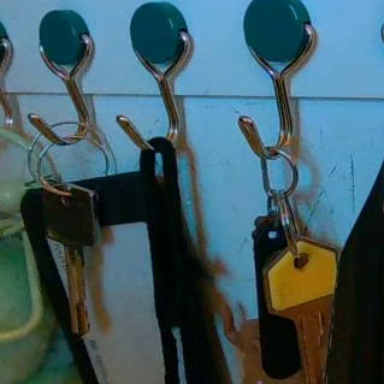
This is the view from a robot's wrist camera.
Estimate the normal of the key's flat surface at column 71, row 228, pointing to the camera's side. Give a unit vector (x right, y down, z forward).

[-0.65, 0.30, -0.70]

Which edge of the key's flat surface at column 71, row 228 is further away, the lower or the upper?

the lower edge

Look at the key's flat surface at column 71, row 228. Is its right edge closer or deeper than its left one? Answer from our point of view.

closer

